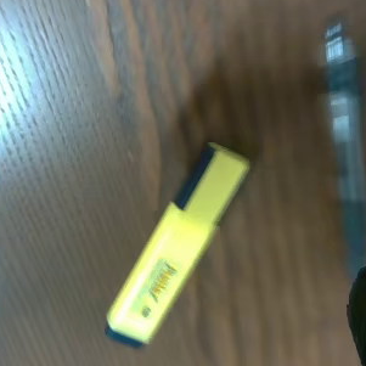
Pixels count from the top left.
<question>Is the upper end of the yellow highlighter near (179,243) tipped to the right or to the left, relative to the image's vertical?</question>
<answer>right</answer>
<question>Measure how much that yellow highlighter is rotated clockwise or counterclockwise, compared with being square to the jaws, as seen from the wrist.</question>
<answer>26 degrees CW</answer>
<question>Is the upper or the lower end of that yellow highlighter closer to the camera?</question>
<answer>upper</answer>
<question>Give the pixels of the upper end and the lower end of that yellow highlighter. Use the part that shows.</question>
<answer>(231,150) and (122,344)</answer>
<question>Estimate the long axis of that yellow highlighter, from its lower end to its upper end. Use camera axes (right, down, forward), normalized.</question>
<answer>(0.45, -0.84, -0.31)</answer>
